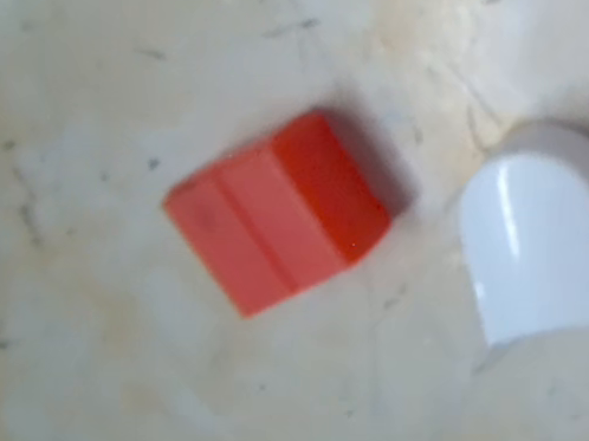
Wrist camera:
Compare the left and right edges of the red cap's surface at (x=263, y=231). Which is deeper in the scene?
Left.
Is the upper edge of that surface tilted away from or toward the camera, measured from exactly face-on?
Toward.
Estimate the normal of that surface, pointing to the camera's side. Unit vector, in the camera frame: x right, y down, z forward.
[-0.50, 0.52, -0.70]
